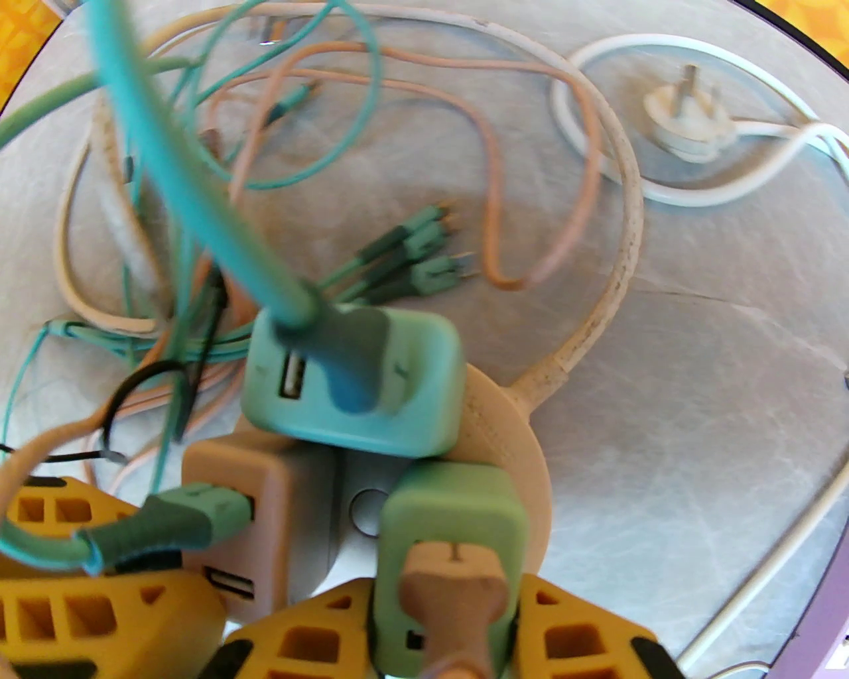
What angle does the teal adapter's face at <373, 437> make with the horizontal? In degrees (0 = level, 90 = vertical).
3°.
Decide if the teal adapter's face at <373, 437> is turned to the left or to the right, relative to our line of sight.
To the left.
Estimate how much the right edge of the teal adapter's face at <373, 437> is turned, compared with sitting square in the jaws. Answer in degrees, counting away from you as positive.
-4
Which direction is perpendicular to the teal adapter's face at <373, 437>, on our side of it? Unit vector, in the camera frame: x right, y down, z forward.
(-0.08, -0.18, -0.98)
